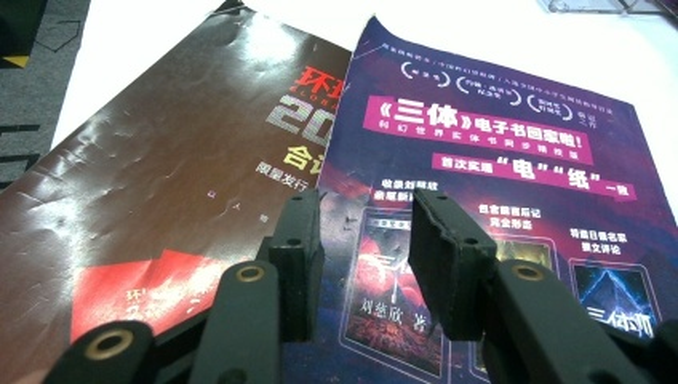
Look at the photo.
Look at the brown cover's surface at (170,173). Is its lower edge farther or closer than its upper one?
Closer
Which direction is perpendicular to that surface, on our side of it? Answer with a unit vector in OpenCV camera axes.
x=0.17, y=-0.49, z=-0.85
